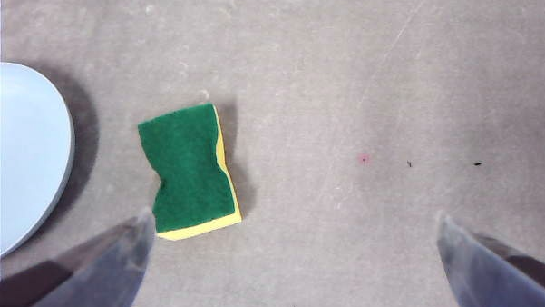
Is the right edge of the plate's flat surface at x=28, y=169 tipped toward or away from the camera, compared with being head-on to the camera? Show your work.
Normal (right, down, forward): (-0.24, -0.27, -0.93)
Result: toward the camera
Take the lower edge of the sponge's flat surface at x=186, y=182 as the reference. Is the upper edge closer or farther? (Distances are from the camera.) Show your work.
Normal (right, down, forward): (-0.03, -0.34, -0.94)
Result: farther
